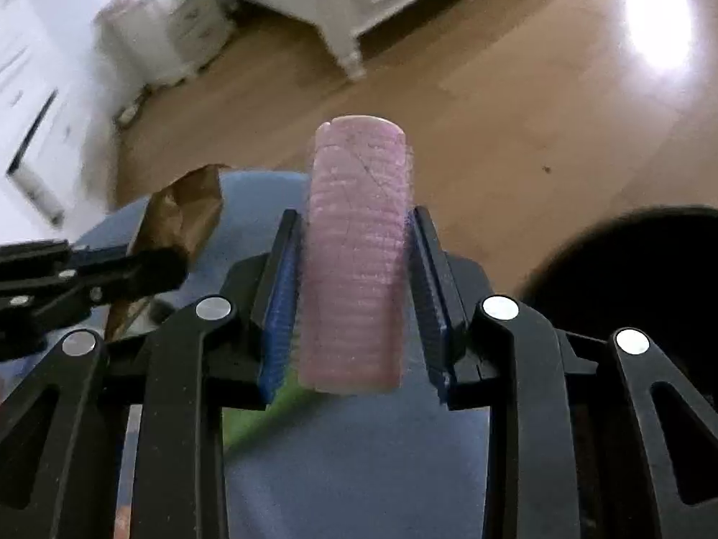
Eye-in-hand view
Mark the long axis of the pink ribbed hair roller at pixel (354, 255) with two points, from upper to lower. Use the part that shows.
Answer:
(358, 116) and (350, 394)
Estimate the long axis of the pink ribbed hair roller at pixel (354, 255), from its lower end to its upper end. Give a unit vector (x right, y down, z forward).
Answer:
[0.03, -0.99, 0.11]
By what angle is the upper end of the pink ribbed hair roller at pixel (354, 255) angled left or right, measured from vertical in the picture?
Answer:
2° right.
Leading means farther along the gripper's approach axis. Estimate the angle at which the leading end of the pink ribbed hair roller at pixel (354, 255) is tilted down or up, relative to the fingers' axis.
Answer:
49° up.
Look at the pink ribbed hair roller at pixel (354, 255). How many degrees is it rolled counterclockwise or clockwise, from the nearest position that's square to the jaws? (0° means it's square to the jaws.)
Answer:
2° clockwise.
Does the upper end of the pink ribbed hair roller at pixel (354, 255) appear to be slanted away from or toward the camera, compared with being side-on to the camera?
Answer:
Away from the camera.
